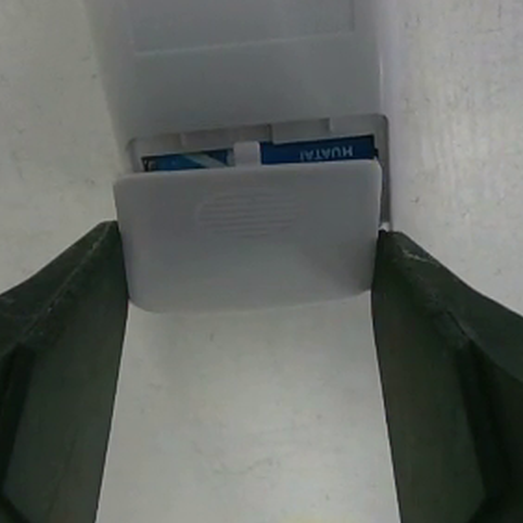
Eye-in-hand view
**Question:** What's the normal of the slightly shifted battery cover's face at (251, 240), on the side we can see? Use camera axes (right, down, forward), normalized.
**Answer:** x=0.03, y=0.56, z=-0.83

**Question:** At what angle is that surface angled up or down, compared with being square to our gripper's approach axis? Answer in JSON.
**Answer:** {"direction": "up", "degrees": 24}

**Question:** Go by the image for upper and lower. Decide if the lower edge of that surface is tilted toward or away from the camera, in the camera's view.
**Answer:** away

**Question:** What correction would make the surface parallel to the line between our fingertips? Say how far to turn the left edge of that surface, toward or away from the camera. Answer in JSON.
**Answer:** {"turn": "away", "degrees": 2}

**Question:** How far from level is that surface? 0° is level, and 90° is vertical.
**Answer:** 5°

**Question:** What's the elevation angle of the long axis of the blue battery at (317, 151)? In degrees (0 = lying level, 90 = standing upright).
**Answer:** 5°

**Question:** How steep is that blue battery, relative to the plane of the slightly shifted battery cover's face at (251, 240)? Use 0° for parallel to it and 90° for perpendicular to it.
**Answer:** 4°

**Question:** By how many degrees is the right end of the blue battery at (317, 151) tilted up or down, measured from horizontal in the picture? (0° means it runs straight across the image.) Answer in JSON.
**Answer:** {"direction": "up", "degrees": 4}

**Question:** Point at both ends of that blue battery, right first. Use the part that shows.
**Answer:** (375, 146) and (260, 155)

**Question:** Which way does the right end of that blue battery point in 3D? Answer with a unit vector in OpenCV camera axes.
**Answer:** x=0.99, y=-0.09, z=0.05

